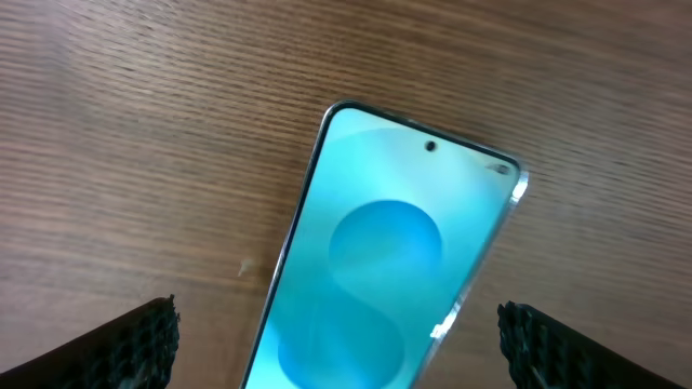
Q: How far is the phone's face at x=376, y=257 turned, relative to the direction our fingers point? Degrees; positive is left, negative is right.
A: -1
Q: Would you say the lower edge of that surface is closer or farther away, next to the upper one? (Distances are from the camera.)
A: farther away
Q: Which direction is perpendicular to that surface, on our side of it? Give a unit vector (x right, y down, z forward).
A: x=0.02, y=0.33, z=-0.94
